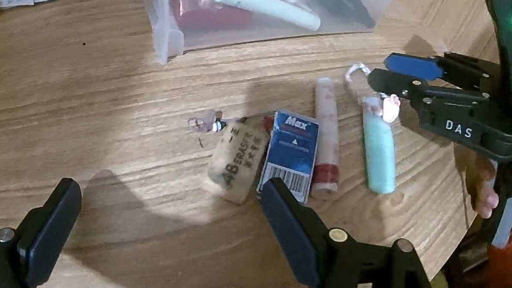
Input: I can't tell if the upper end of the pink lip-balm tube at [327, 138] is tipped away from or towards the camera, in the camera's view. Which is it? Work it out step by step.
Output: Ends: upper [324, 77]; lower [324, 198]
Axis, lower to upper (right, down, forward): [0.17, -0.81, 0.56]
Result: Away from the camera
